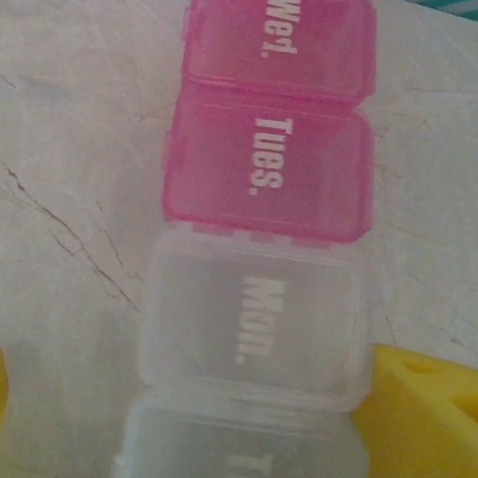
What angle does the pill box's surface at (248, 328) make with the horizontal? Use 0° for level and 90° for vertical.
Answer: 8°
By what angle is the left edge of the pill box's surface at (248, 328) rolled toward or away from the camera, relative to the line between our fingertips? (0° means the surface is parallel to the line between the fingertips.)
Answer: away from the camera by 1°
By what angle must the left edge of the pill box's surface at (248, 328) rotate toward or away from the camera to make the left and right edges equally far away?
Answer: turn it away from the camera by 8°
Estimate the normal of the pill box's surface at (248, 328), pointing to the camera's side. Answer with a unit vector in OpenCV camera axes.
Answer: [0.13, -0.05, -0.99]
